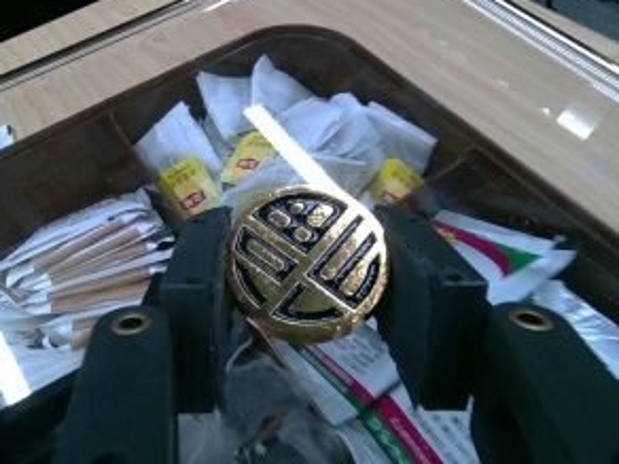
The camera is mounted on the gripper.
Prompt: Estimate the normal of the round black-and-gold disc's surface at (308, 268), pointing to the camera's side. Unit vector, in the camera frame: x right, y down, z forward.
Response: [0.01, -0.48, -0.88]

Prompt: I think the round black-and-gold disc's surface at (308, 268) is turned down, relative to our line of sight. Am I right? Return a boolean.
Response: false

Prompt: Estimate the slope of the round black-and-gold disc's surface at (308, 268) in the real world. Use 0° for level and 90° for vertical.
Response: 3 deg

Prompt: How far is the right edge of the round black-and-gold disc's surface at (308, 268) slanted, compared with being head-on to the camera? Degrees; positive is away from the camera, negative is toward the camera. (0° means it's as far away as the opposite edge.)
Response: 1

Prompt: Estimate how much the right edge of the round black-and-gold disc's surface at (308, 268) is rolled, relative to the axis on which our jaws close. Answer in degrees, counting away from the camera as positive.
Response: -5

